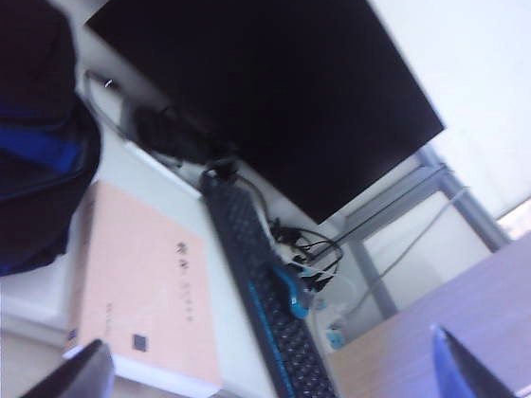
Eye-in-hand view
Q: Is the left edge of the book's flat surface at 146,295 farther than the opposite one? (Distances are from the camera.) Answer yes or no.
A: No.
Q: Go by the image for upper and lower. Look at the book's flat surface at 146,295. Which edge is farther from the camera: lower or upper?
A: Upper.
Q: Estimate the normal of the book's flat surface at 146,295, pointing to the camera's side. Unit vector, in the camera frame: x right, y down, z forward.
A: x=0.76, y=-0.57, z=-0.32
